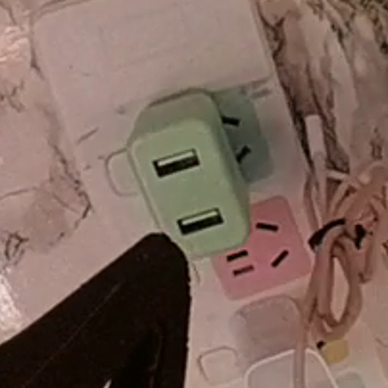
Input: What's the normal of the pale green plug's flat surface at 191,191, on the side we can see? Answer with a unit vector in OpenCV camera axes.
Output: [-0.04, 0.31, -0.95]
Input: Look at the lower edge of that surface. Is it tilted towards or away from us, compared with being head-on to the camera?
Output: away
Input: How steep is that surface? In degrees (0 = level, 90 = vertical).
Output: 5°
